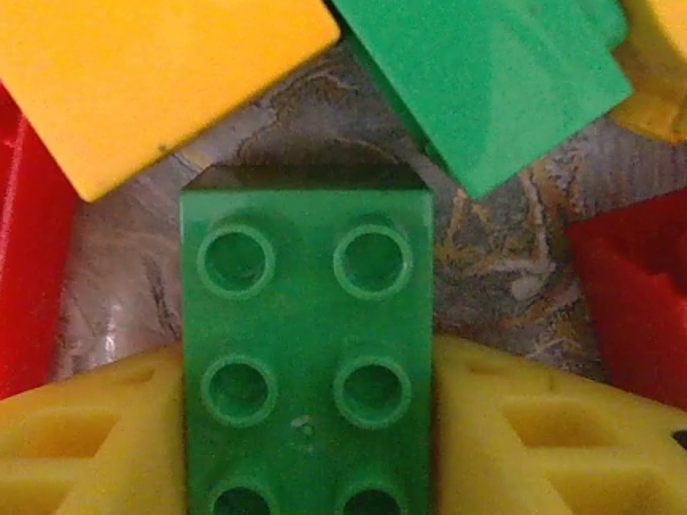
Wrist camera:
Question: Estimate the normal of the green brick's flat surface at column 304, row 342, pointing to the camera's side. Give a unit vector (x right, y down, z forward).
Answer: x=0.11, y=0.25, z=-0.96

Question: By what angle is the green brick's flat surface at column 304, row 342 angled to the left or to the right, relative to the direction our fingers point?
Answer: Right by 3 deg

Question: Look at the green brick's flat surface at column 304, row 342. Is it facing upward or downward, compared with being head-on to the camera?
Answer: Down

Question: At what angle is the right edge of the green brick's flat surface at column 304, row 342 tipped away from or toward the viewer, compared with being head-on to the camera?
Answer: Away by 3 deg

